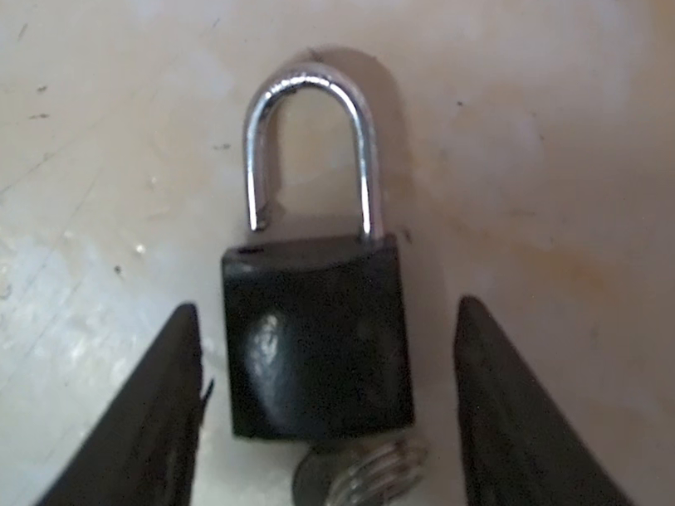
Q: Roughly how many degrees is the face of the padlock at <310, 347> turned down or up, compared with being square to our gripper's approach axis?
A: 31 deg up.
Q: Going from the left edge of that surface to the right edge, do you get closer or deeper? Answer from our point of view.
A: Closer.
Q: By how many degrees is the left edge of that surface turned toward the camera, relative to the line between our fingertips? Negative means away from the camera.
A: -7
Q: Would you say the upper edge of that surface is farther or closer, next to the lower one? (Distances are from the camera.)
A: Closer.
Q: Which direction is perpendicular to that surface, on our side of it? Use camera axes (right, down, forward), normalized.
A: x=-0.09, y=0.29, z=-0.95
